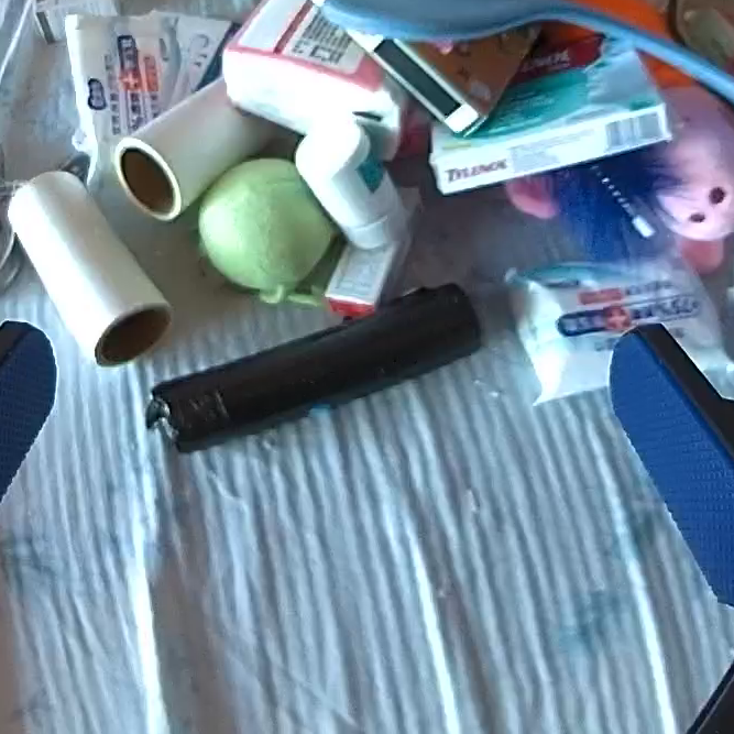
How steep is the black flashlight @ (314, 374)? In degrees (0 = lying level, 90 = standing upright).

4 deg

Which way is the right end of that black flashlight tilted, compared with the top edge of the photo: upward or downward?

upward

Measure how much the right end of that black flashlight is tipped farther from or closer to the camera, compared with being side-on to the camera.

farther from the camera by 9 deg

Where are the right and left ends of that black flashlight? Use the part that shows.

(476, 310) and (148, 429)

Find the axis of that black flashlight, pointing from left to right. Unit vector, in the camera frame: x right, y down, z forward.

x=0.91, y=-0.36, z=0.21

